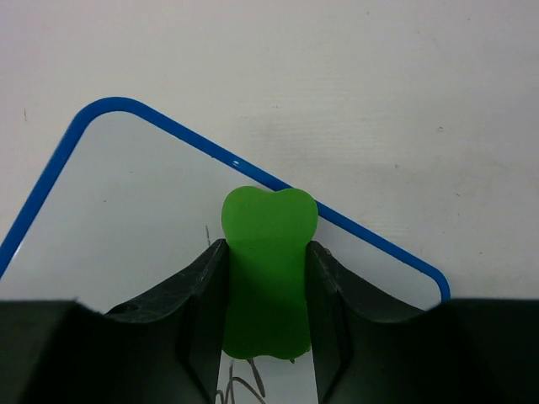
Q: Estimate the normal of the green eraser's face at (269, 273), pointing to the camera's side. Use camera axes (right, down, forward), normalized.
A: [0.04, -0.02, -1.00]
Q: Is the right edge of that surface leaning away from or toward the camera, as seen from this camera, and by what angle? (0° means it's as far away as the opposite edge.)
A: Away by 2°.
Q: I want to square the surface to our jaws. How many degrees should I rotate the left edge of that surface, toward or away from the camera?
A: Turn it away from the camera by 2°.
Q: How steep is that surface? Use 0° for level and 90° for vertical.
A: 23°.
